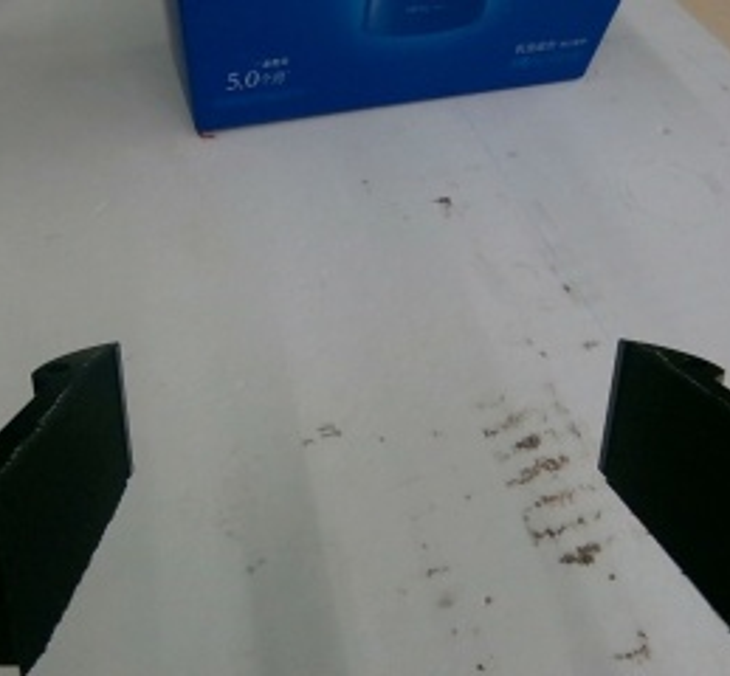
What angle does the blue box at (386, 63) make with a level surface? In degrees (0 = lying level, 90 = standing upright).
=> 3°
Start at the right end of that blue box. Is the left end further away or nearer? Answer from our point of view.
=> nearer
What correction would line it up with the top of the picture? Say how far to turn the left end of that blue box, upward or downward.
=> turn it up by 4°
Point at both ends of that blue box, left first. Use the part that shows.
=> (180, 79) and (613, 46)
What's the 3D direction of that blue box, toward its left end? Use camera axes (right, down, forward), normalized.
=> [-0.93, 0.17, -0.32]
